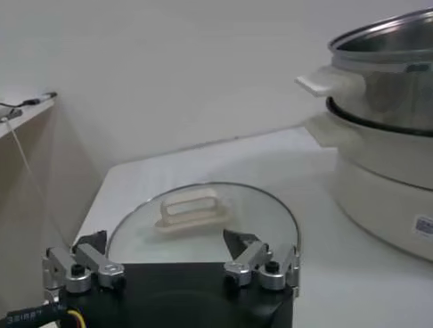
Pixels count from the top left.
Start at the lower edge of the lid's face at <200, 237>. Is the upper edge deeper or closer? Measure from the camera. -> deeper
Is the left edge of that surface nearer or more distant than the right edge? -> more distant
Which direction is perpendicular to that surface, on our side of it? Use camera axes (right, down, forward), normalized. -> (-0.17, -0.88, -0.44)
